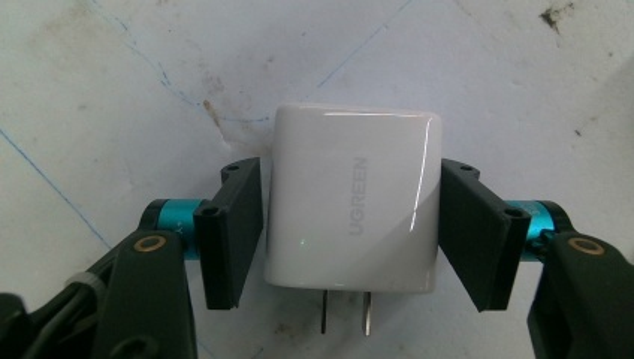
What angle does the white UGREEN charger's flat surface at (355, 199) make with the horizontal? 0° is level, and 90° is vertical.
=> 3°
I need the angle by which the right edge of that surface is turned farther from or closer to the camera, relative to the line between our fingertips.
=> farther by 1°
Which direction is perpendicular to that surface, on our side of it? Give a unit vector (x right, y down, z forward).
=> (0.02, -0.02, -1.00)
